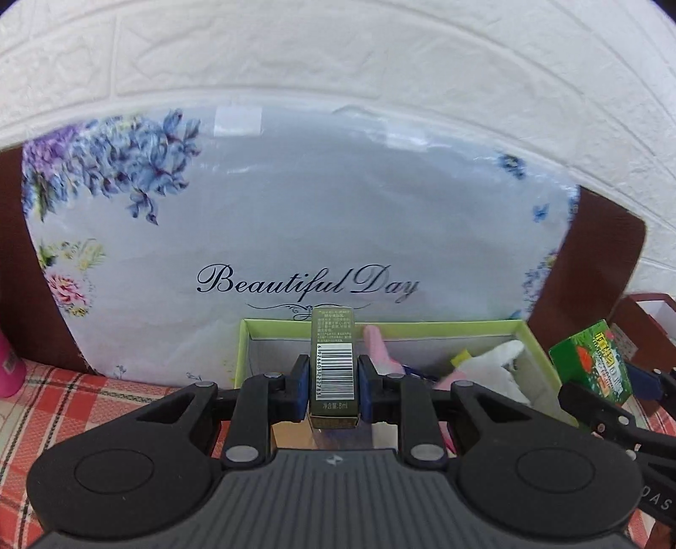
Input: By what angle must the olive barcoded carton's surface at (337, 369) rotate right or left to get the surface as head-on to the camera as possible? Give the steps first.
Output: Normal (right, down, forward): x=0.01, y=-0.68, z=-0.74
Result: turn it 1 degree left
